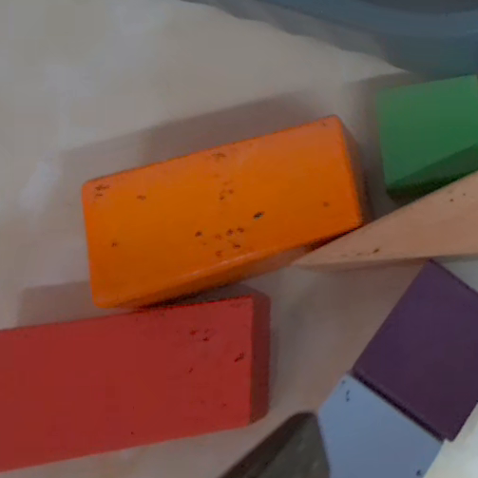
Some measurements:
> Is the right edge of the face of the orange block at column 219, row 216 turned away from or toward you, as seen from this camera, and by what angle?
toward by 19 degrees
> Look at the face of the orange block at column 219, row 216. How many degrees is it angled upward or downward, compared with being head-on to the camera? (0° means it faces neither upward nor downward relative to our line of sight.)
up by 8 degrees
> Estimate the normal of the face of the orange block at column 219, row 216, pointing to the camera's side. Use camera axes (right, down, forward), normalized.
(-0.31, -0.10, -0.95)
